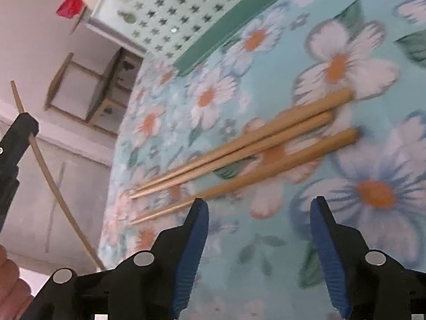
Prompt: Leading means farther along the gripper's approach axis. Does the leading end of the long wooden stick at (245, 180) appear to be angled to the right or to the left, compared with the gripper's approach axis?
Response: Left.

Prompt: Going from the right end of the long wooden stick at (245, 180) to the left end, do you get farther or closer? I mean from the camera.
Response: Farther.

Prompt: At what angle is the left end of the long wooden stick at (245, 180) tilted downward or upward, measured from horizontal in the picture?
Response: 22 degrees down.

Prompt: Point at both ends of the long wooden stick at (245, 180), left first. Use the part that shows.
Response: (131, 223) and (359, 132)

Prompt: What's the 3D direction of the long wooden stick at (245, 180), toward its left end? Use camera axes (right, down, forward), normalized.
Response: x=-0.62, y=0.32, z=0.71

